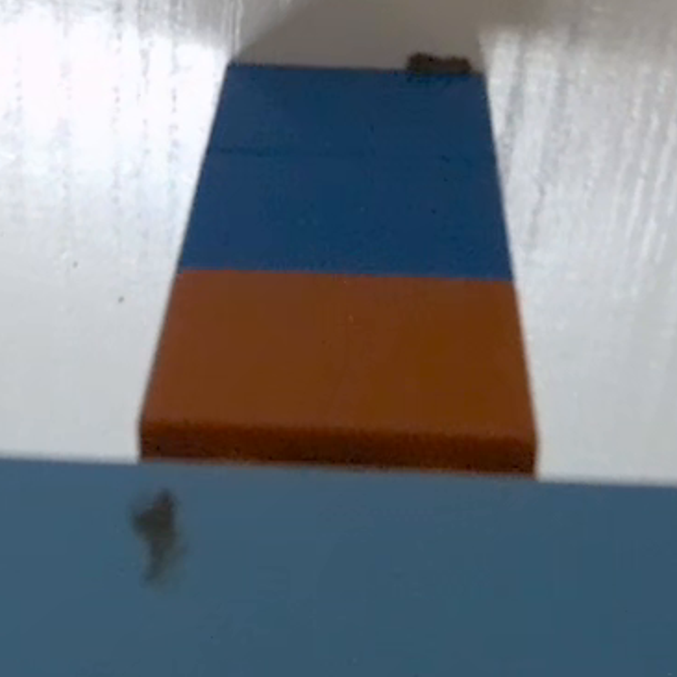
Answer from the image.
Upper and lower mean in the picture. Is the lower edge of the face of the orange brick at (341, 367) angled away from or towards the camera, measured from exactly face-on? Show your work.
Normal (right, down, forward): [0.02, -0.79, -0.61]
Result: Towards.
